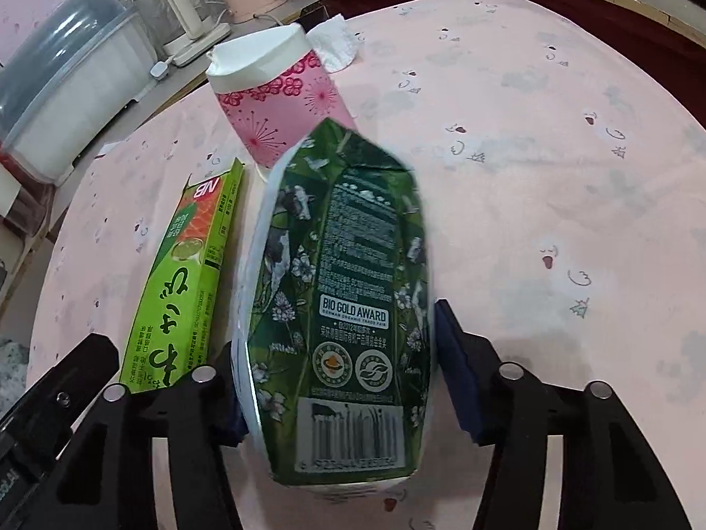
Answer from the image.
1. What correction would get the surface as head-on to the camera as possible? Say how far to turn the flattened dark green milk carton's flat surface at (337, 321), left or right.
Turn it 32 deg left
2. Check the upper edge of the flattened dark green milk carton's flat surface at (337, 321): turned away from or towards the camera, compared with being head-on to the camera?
Away
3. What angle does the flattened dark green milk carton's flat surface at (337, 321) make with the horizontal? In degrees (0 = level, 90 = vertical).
52 deg
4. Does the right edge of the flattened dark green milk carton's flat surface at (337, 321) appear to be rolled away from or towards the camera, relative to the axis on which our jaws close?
Away
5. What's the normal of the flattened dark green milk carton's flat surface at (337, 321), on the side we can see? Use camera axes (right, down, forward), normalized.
(0.56, -0.31, -0.77)
